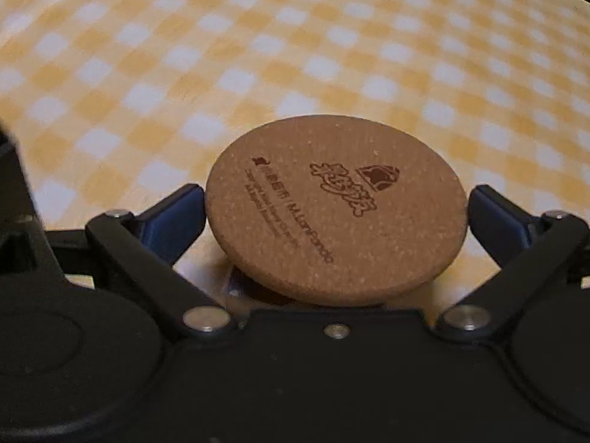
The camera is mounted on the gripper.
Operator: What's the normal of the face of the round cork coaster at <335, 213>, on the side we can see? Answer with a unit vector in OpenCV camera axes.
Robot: (0.00, -0.60, -0.80)
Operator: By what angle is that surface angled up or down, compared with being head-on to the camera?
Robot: 38 degrees up
